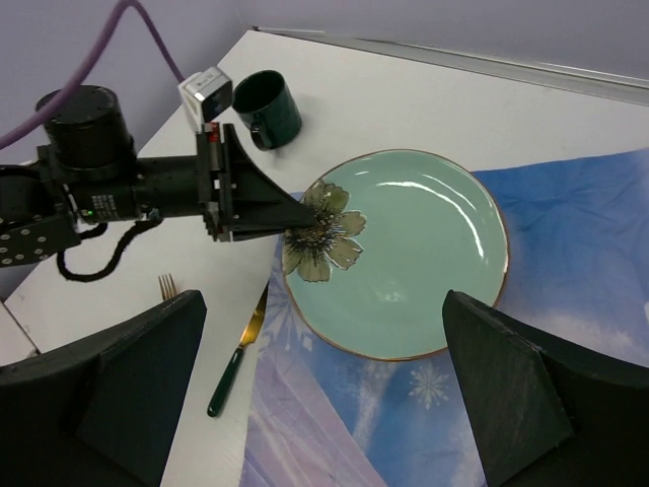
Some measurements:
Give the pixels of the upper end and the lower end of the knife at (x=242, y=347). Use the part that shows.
(x=271, y=285) and (x=210, y=416)
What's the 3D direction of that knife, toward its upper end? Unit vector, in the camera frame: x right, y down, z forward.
x=0.37, y=-0.85, z=0.37
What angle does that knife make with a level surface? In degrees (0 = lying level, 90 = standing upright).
1°.
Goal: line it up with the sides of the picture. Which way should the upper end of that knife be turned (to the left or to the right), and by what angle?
Turn it 25° left.
